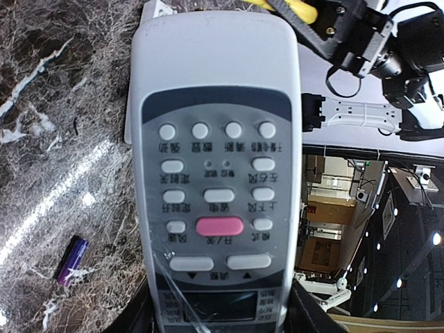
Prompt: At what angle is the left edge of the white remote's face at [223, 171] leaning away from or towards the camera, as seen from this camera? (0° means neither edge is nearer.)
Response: towards by 2 degrees

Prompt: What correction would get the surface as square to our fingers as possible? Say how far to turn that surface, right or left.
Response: turn it left by 1 degree

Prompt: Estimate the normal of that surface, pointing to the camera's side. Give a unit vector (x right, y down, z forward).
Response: x=0.03, y=0.11, z=-0.99

